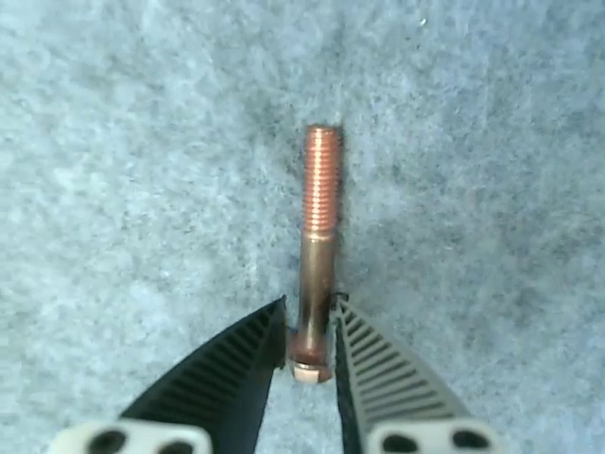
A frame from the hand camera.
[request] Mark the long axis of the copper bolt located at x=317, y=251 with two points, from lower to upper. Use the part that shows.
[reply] x=309, y=382 and x=325, y=125
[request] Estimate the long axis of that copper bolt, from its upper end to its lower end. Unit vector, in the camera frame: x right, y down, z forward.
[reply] x=-0.05, y=0.96, z=0.28
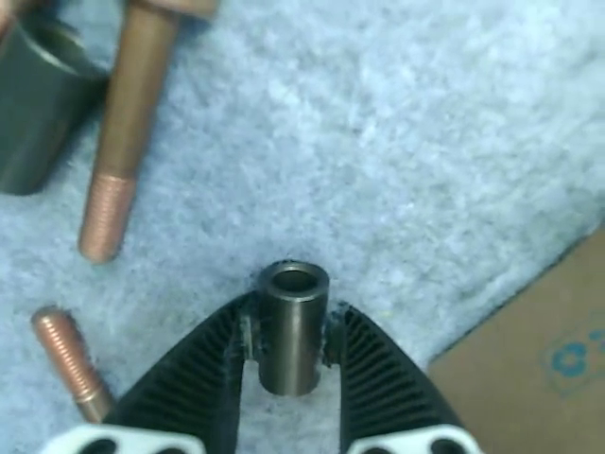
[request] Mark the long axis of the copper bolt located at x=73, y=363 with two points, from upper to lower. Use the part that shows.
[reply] x=43, y=307 and x=103, y=420
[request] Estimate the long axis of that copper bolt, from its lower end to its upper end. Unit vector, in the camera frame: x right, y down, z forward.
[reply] x=-0.21, y=-0.90, z=-0.38
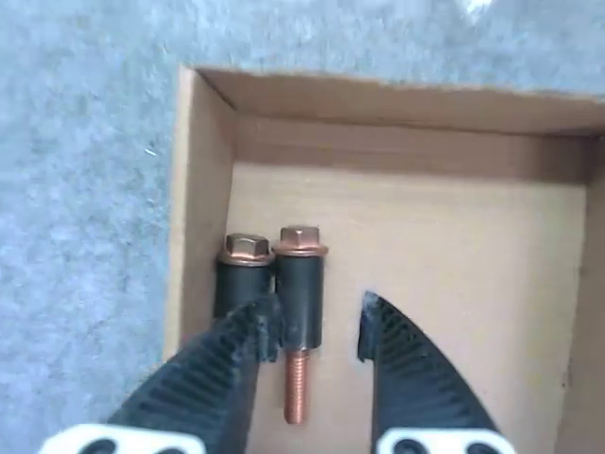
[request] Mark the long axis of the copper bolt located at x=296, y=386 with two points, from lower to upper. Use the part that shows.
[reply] x=296, y=424 and x=296, y=350
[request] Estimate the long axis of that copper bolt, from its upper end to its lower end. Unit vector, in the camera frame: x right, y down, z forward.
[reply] x=-0.01, y=0.99, z=0.13
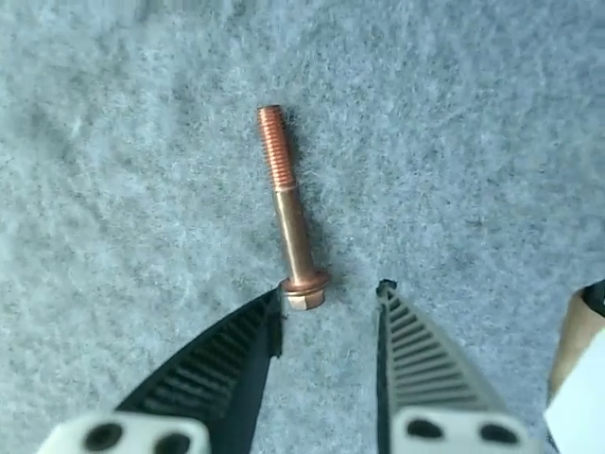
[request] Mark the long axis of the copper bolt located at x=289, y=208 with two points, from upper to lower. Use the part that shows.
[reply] x=266, y=106 and x=311, y=308
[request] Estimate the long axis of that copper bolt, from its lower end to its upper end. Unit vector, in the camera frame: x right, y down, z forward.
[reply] x=-0.21, y=-0.95, z=-0.24
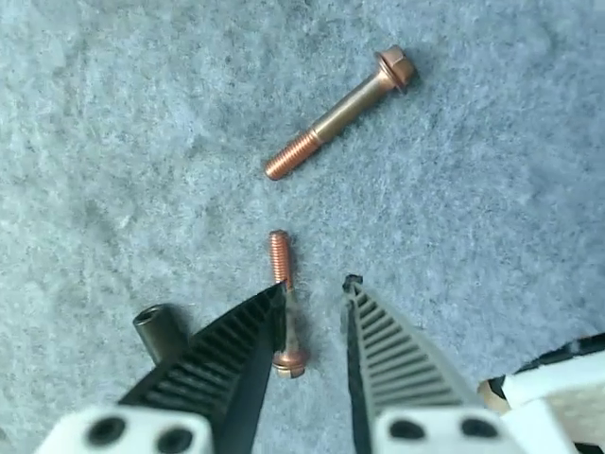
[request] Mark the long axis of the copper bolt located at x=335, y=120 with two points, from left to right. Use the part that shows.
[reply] x=267, y=176 and x=409, y=59
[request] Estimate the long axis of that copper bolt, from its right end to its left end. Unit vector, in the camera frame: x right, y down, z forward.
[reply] x=-0.75, y=0.54, z=0.38
